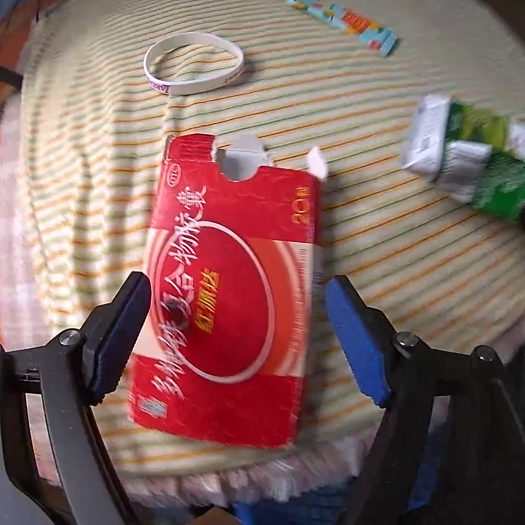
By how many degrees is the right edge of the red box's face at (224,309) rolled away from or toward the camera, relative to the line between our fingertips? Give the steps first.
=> Normal (right, down, forward): [0.04, -0.14, -0.99]
Line between the fingertips: [0.99, -0.01, 0.11]
Result: 4° toward the camera
